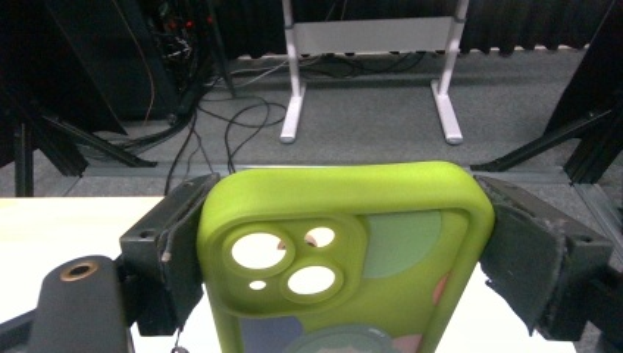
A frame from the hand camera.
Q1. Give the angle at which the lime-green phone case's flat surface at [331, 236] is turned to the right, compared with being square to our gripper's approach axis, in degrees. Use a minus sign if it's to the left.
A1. 7

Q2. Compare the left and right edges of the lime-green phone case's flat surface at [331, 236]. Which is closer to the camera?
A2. Left.

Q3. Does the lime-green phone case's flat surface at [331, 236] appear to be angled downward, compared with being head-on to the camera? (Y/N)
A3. Y

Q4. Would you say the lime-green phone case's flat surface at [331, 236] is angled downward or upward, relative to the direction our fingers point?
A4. Down.

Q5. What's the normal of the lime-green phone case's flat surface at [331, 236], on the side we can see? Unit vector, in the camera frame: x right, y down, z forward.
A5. x=0.12, y=0.51, z=-0.86

